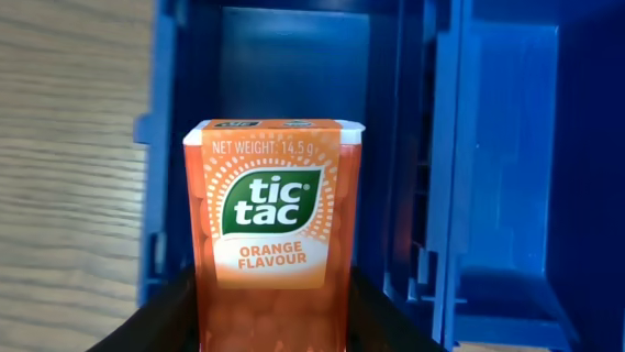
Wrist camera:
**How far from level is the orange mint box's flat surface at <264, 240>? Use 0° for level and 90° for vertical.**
12°.

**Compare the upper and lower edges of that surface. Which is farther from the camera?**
The lower edge.

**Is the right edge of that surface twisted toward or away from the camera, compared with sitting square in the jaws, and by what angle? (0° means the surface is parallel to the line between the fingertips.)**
2° away from the camera.

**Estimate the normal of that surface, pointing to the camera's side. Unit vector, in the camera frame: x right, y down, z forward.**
[0.14, 0.23, -0.96]

